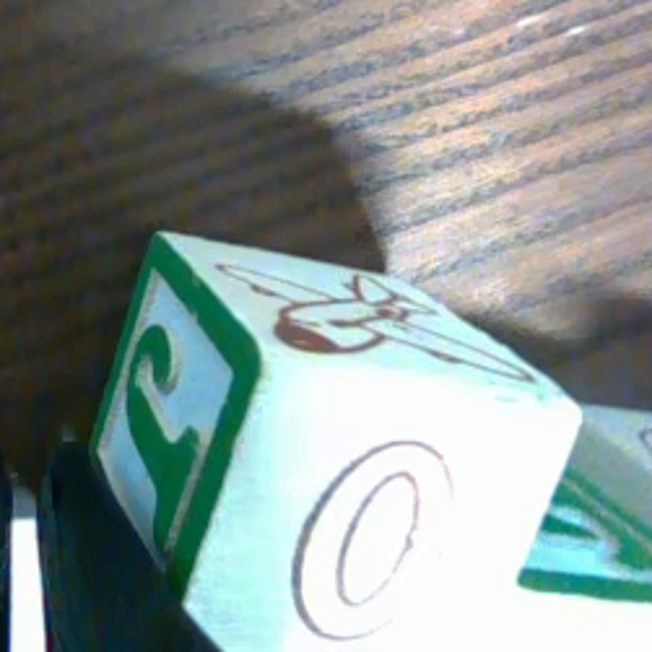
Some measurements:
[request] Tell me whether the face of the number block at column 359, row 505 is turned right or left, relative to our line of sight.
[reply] Right
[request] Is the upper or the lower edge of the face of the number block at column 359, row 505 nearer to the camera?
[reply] Upper
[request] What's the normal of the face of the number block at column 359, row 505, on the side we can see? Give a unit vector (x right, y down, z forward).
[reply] [0.45, 0.42, -0.79]
